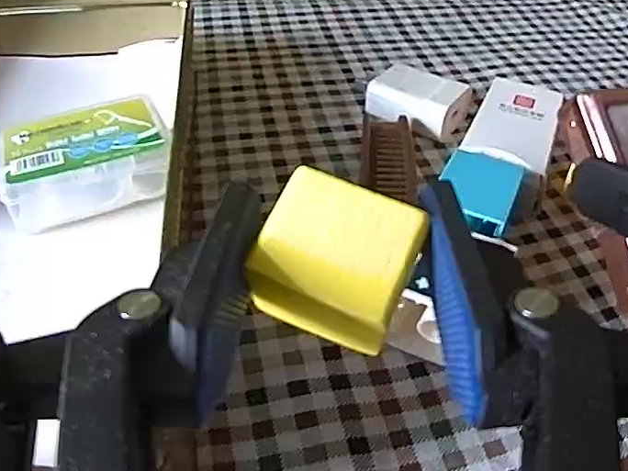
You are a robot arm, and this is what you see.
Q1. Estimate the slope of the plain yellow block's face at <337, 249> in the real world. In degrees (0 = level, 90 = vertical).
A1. 23°.

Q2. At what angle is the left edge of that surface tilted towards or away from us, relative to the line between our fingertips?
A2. 0°.

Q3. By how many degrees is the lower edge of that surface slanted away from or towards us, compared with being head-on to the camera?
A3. Towards us by 21°.

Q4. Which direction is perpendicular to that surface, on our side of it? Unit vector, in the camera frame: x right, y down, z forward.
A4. x=-0.02, y=-0.38, z=-0.93

